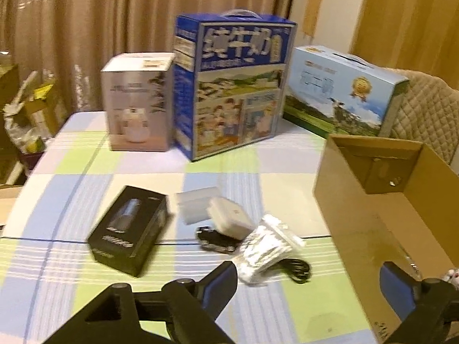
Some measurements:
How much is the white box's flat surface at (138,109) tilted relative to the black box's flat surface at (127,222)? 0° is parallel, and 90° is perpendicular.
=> 89°
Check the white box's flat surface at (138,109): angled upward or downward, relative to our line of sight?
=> Down
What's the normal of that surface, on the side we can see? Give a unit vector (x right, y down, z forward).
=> [0.02, 0.59, -0.81]
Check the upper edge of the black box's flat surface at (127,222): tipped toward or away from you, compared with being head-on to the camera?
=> Away
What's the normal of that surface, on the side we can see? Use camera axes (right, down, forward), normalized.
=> [0.08, -0.80, -0.60]
